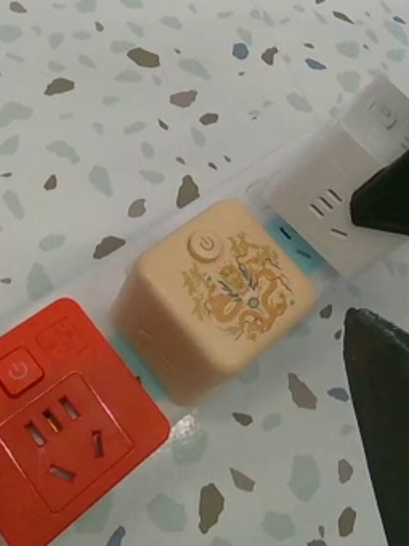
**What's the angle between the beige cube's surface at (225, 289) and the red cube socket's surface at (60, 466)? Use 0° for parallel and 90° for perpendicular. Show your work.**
Normal (right, down, forward): (0.29, -0.40, -0.87)
Other normal: (0.31, -0.39, -0.87)
Result: 1 degree

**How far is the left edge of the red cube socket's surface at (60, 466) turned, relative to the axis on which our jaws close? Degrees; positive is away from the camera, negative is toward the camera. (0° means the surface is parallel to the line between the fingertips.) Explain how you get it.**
Normal (right, down, forward): (0.31, -0.39, -0.87)
Line between the fingertips: (1.00, 0.00, 0.03)
Result: -16

